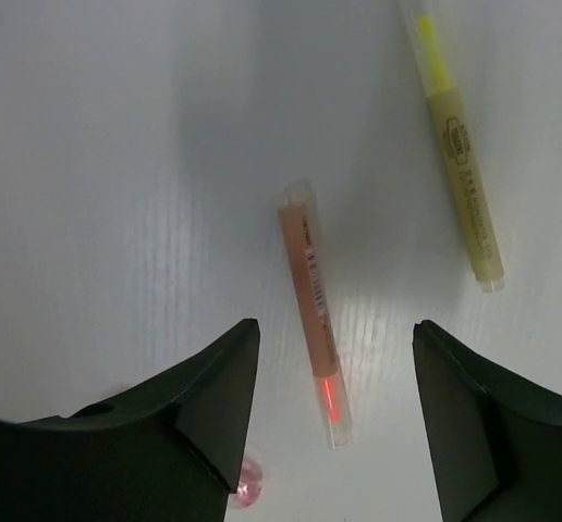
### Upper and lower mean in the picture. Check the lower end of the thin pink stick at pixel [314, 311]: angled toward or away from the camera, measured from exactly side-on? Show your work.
Ends: lower [341, 445]; upper [290, 183]
Axis, upper to lower (right, down, forward): [0.20, 0.94, 0.29]
Result: Away

